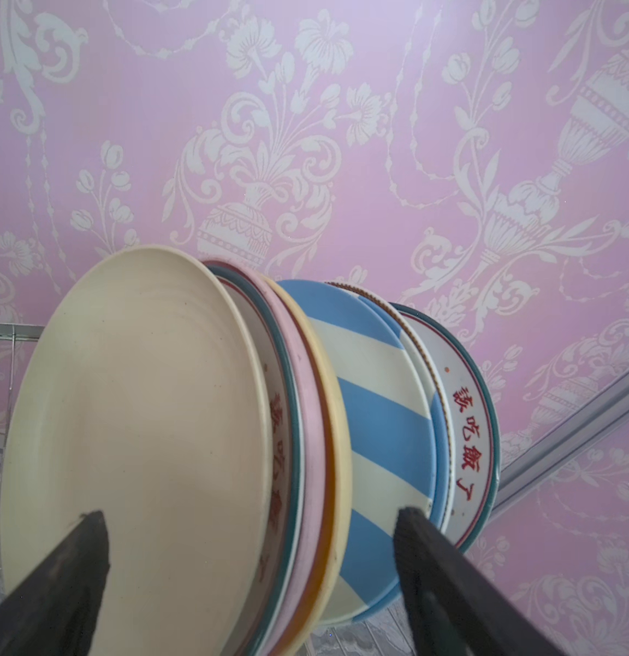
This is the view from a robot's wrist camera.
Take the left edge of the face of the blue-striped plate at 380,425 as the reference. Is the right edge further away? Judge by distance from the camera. No
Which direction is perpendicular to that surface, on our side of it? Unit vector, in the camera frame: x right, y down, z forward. (-0.59, -0.13, -0.80)
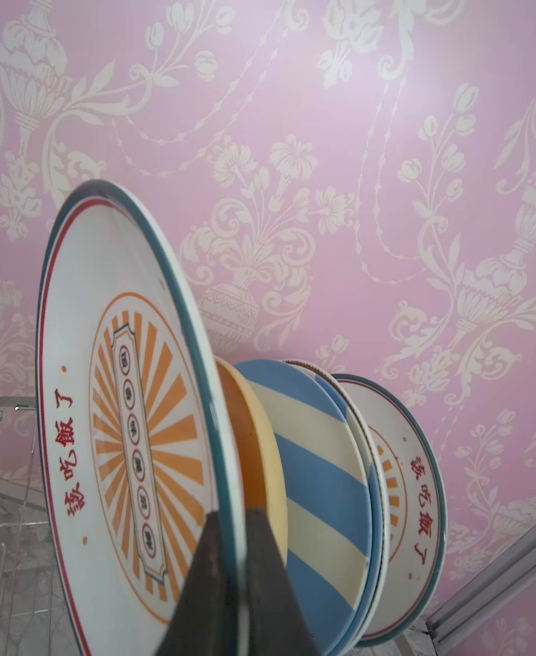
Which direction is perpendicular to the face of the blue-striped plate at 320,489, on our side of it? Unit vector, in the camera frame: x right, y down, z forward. (-0.72, -0.20, -0.66)
